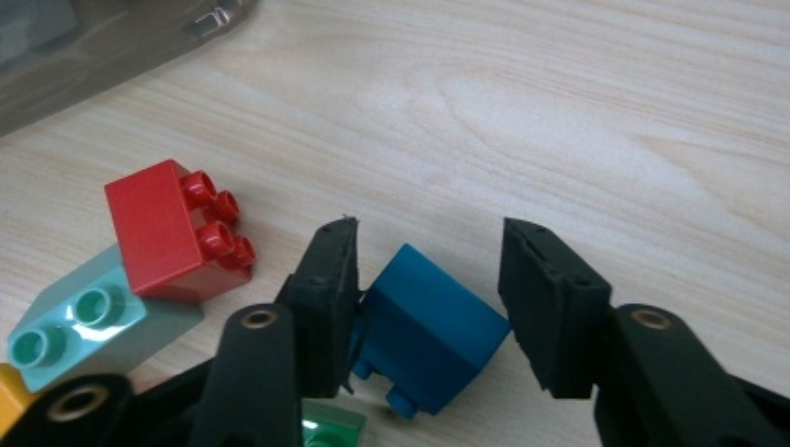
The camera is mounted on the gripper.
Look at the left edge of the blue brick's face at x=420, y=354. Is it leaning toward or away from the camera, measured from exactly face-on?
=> Away
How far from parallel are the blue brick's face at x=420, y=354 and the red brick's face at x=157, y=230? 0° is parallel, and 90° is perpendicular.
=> 29°
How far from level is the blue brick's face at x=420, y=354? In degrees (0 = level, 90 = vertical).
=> 28°
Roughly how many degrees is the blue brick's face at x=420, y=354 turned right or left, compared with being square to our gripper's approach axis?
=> Left by 22°
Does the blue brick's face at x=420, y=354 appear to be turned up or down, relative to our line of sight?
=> Down
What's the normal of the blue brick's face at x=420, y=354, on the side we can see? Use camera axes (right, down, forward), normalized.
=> x=-0.35, y=0.11, z=-0.93
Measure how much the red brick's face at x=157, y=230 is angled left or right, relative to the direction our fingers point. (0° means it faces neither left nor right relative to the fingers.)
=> Left by 2°
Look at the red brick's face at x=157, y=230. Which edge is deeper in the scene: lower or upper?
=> Upper
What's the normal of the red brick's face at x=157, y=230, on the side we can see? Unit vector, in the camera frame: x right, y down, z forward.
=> x=-0.01, y=-0.26, z=-0.97
